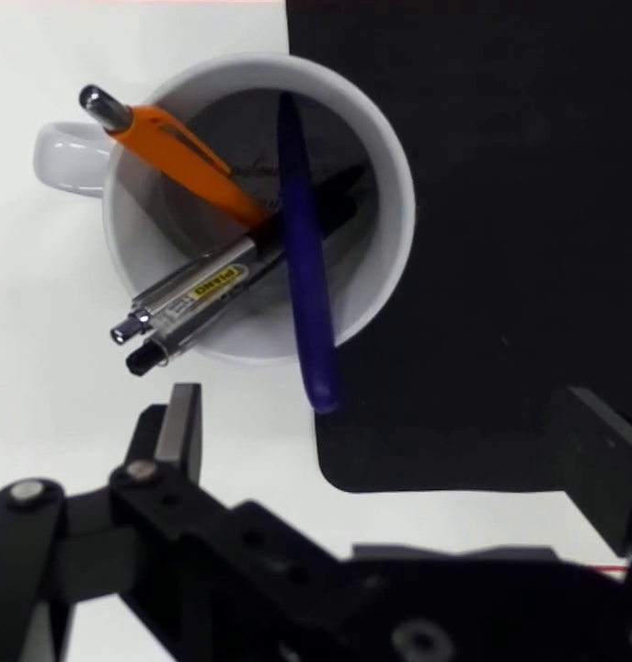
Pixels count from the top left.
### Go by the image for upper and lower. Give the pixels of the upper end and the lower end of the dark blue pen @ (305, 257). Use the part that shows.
(285, 92) and (323, 414)

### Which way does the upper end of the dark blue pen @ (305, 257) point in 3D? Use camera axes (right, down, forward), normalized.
(-0.10, -0.85, 0.52)

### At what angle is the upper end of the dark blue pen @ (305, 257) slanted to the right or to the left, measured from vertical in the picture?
7° left

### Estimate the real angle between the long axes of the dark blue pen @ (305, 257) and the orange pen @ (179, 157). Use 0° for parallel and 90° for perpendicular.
75°

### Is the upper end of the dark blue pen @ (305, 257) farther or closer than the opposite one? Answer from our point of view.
farther

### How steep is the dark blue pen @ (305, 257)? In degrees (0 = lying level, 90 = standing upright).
50°

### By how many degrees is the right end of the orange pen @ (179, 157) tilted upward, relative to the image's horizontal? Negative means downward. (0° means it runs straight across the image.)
-37

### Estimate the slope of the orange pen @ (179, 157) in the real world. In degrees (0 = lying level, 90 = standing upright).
52°

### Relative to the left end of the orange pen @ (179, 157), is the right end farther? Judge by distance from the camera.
yes

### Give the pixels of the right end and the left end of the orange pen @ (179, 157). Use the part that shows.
(266, 222) and (85, 87)

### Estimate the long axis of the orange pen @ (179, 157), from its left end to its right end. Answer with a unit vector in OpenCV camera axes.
(0.39, 0.20, 0.90)

